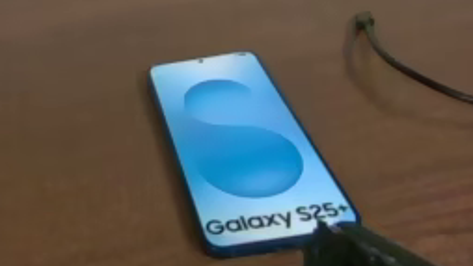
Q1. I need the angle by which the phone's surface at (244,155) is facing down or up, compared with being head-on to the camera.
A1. Up by 47 degrees

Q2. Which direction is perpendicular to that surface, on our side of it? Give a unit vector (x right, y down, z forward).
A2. (0.03, -0.76, -0.65)

